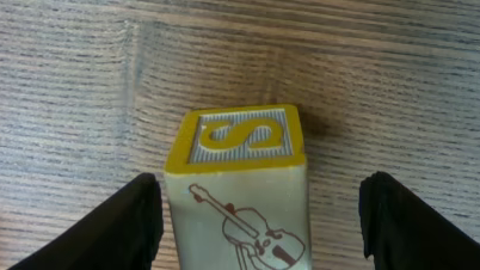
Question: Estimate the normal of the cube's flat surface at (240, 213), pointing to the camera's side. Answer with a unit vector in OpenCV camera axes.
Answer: (-0.04, 0.39, -0.92)

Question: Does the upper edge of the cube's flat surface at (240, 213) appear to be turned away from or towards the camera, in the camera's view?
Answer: towards

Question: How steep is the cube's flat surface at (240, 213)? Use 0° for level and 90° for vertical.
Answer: 6 degrees

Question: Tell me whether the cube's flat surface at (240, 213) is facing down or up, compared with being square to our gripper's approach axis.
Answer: up

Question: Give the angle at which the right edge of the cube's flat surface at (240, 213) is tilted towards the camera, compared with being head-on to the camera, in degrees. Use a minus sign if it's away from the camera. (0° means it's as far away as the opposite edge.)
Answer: 3

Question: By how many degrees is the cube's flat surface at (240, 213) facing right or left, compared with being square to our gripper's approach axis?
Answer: 1 degree right

